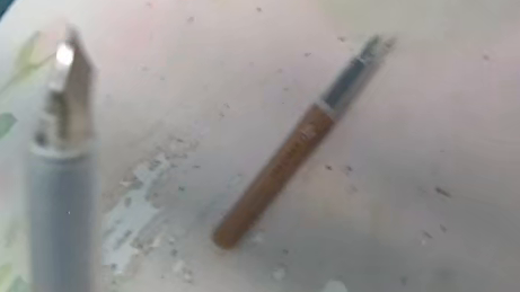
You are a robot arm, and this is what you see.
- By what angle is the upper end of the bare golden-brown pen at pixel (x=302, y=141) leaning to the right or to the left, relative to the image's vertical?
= 39 degrees right.
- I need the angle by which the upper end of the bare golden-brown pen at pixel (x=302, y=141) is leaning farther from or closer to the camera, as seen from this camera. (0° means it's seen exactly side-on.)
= 3 degrees farther.
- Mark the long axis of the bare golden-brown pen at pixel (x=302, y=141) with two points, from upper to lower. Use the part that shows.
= (x=385, y=37) and (x=218, y=246)
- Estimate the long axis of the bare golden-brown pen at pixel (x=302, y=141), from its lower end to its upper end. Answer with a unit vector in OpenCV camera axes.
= (0.66, -0.75, 0.01)
